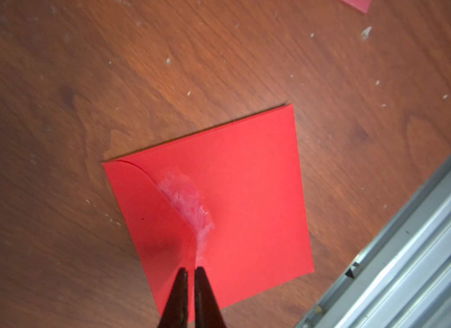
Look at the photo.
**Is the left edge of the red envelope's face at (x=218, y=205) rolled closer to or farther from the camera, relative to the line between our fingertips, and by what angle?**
8° closer to the camera

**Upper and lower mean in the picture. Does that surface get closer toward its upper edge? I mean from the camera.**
yes

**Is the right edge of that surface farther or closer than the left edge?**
farther

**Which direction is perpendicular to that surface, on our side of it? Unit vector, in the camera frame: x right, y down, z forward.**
(0.31, 0.15, -0.94)

